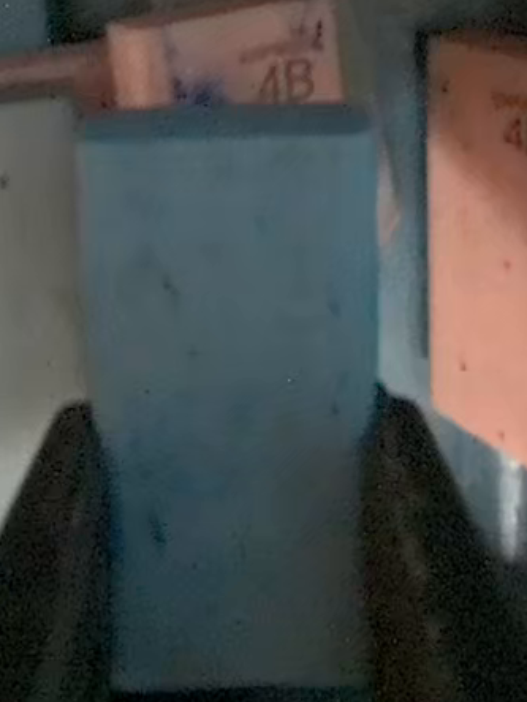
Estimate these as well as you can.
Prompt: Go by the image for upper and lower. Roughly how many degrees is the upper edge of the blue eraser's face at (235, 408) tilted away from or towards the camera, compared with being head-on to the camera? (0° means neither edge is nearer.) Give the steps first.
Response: Normal (right, down, forward): x=0.02, y=0.47, z=-0.88
Result: 31° towards the camera

